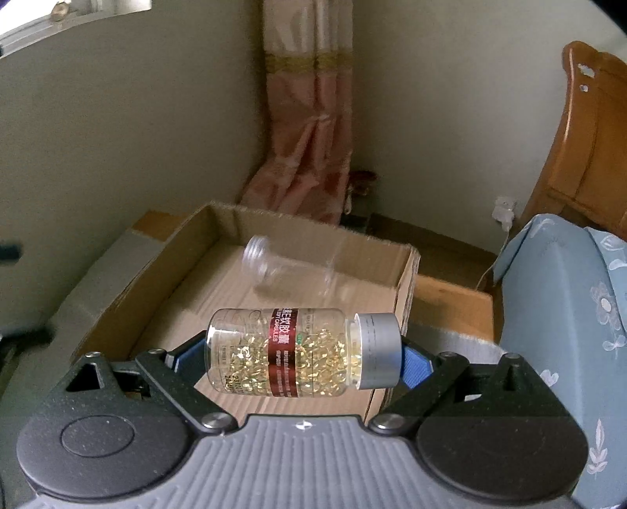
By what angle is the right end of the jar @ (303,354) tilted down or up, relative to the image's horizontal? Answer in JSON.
{"direction": "up", "degrees": 2}

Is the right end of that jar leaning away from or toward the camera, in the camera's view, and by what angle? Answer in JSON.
{"direction": "away", "degrees": 1}

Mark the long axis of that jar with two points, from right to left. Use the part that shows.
(401,347) and (205,354)

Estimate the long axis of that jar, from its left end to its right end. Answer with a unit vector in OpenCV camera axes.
(1.00, -0.03, 0.05)

